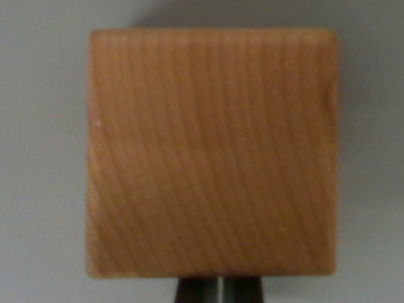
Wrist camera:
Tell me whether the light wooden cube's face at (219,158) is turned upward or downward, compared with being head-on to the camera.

down

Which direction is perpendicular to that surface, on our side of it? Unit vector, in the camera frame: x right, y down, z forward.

[-0.01, 0.20, -0.98]

